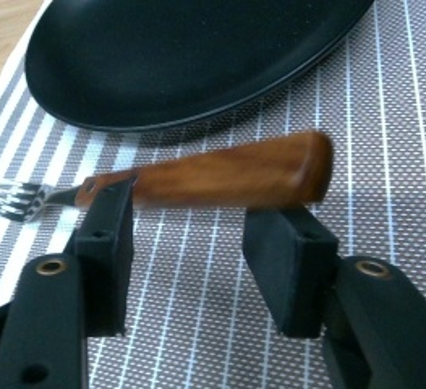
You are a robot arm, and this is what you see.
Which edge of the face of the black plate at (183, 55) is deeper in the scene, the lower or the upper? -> Upper
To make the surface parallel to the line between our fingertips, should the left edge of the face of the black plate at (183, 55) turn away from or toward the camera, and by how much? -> Turn it toward the camera by 20 deg
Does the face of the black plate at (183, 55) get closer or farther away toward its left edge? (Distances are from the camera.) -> Farther away
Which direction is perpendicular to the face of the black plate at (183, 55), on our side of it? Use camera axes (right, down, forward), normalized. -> (-0.21, -0.50, -0.84)
